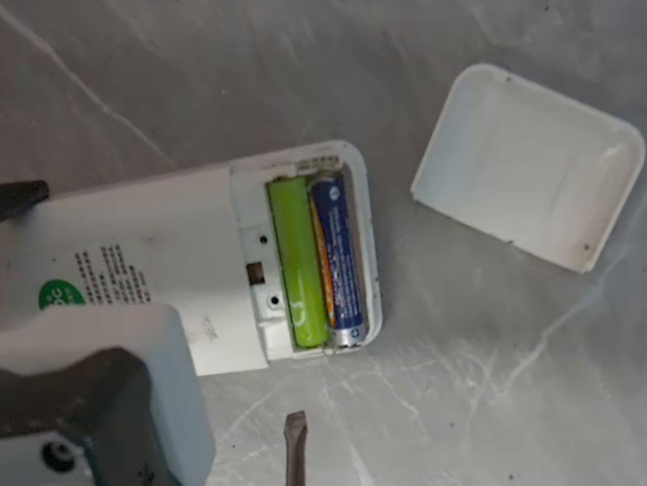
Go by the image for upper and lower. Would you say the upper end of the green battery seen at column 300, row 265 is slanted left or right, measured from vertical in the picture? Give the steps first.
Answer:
Ends: upper column 285, row 178; lower column 315, row 347
Result: left
